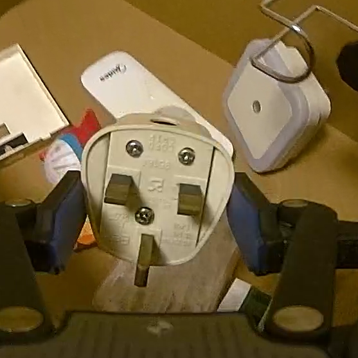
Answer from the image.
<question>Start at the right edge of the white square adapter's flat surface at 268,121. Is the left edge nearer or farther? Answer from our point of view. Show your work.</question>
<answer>Normal (right, down, forward): [-0.54, 0.47, -0.70]
Result: Farther</answer>
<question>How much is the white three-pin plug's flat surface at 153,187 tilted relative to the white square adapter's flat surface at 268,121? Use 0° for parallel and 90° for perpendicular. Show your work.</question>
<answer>Normal (right, down, forward): [-0.01, 0.10, -0.99]
Other normal: [-0.54, 0.47, -0.70]
Result: 41°</answer>
